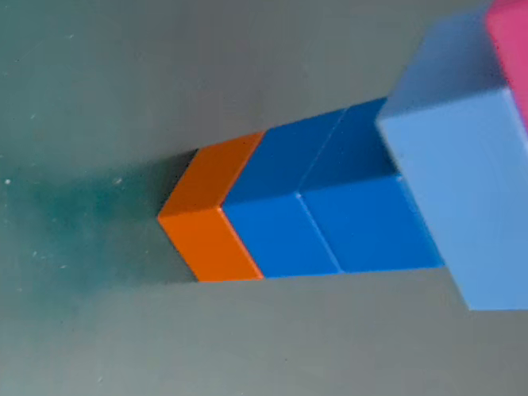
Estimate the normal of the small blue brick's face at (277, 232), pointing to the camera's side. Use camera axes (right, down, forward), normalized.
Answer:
x=-0.40, y=0.59, z=-0.70
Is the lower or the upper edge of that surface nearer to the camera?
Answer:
The upper edge.
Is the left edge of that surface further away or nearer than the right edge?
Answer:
Further away.
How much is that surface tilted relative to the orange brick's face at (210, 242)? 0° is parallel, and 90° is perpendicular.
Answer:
3 degrees.
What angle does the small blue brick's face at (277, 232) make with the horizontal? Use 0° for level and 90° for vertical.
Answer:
85 degrees.
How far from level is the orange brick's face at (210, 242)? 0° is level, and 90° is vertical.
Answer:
84 degrees.
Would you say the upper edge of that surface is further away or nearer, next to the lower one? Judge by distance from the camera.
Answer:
Nearer.
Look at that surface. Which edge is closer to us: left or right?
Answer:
The right edge.
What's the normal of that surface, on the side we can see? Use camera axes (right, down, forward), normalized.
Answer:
x=-0.39, y=0.64, z=-0.66
